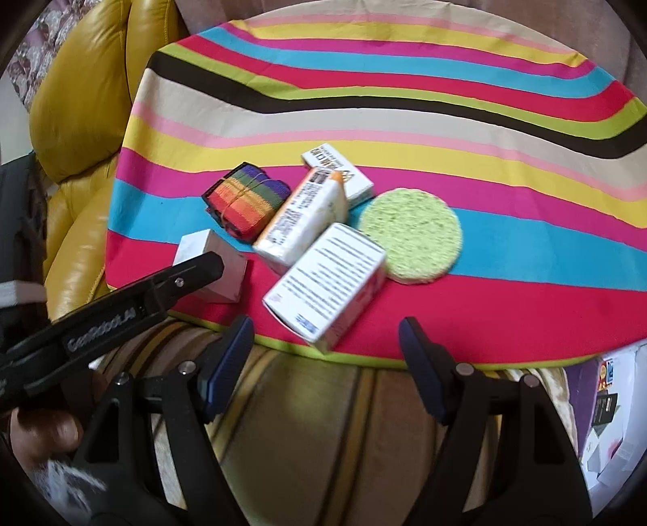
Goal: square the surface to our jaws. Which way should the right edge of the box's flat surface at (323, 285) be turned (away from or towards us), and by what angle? turn it away from us by 8°
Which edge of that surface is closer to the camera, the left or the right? the right edge
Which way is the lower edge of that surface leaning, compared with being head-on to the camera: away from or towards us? towards us
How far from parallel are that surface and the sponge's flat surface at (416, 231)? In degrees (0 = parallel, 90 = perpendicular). 3°
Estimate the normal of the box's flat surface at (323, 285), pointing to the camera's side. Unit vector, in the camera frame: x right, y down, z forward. (-0.14, -0.48, -0.86)
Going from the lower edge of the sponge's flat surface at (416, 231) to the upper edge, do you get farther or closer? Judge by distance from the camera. farther
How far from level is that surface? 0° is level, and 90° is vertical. 1°
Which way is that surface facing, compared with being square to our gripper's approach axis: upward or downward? upward
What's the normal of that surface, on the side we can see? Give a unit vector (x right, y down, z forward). (-0.18, -0.44, -0.88)
